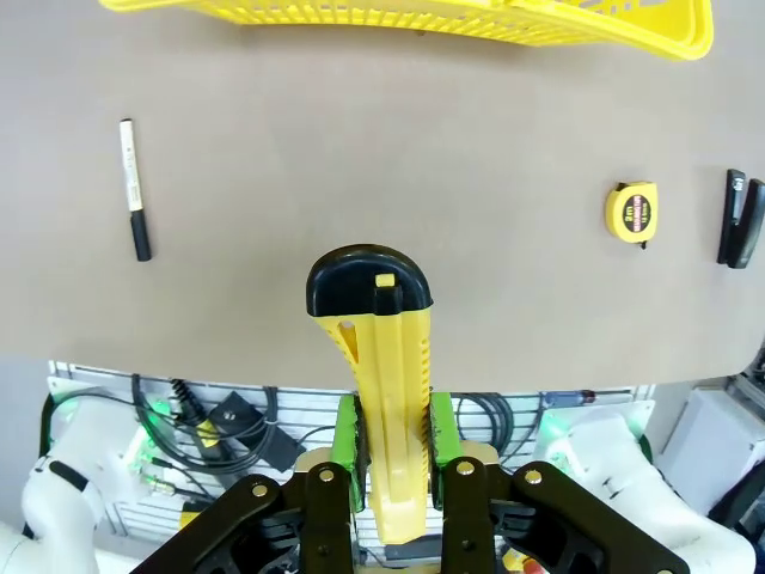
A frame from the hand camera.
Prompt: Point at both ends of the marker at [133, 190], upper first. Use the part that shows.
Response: [125, 119] and [145, 261]

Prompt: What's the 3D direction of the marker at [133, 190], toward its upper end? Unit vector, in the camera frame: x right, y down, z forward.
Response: [-0.09, -0.96, -0.28]

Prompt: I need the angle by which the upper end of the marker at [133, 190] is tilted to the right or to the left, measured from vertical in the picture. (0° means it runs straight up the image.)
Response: To the left by 8 deg.

